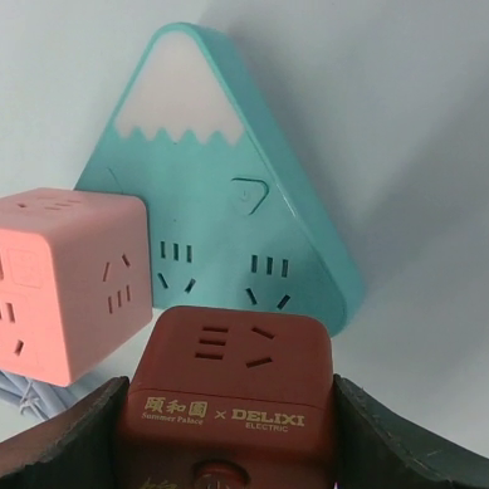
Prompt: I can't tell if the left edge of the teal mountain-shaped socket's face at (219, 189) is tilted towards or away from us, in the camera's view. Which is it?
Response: Away from us

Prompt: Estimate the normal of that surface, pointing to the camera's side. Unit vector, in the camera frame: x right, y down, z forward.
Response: [-0.34, 0.20, -0.92]

